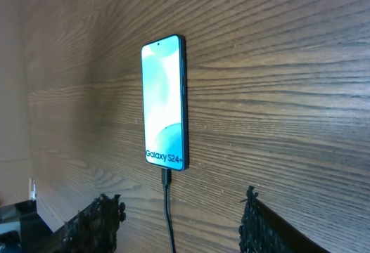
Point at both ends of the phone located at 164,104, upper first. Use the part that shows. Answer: 163,34 and 166,170
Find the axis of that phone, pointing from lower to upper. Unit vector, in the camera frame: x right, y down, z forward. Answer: (-0.01, -1.00, -0.09)
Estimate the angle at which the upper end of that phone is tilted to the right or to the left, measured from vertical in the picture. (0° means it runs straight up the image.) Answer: To the left by 1 degree.
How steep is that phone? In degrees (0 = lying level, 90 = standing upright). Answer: 0 degrees.
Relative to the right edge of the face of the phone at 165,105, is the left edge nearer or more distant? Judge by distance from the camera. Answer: More distant.
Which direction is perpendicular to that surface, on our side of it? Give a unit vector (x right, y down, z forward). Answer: (-0.70, 0.08, -0.71)
